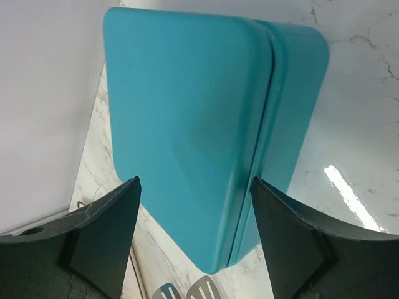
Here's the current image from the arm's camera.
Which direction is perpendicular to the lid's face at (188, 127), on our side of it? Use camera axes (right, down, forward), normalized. (-0.75, 0.25, -0.62)
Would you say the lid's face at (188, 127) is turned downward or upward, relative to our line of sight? down
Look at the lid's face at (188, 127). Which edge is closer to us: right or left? right
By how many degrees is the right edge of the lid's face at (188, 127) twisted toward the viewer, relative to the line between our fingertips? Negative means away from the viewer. 49
